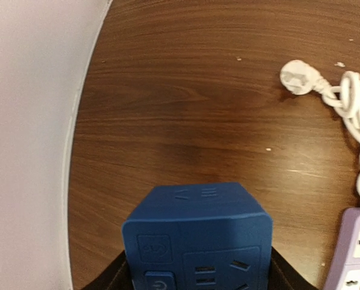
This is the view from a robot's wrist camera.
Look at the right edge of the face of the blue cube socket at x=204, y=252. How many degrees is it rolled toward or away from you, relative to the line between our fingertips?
1 deg away

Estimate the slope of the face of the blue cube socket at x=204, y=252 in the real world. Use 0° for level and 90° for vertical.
15 deg

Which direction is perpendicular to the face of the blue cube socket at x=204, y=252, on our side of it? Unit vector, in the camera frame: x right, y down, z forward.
x=-0.09, y=-0.02, z=-1.00

